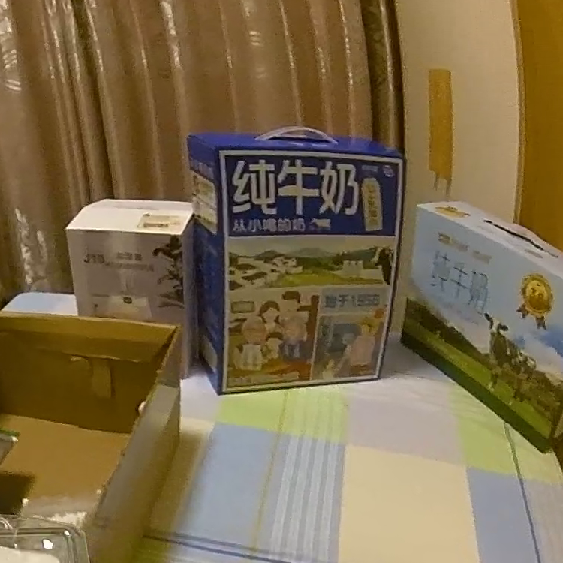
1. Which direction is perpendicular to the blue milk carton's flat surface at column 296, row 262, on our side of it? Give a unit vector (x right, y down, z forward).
x=0.38, y=0.36, z=-0.85
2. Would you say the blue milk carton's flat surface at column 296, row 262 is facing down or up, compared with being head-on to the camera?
Down
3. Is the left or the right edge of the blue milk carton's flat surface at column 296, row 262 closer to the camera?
Left
